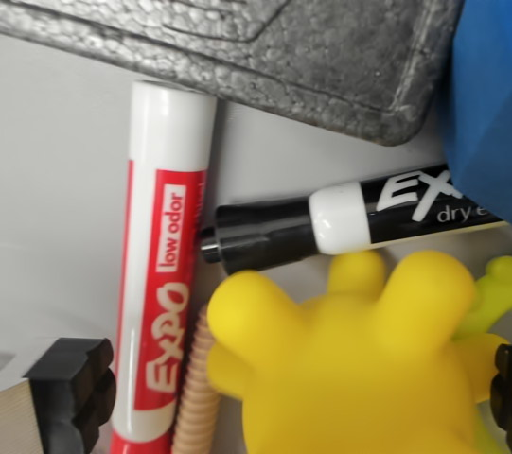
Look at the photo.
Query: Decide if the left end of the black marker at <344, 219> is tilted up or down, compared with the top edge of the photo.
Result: down
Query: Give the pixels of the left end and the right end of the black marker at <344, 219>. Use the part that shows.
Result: <201, 246> and <494, 189>
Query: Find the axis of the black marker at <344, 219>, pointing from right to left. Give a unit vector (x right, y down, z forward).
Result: (-0.96, 0.19, 0.21)
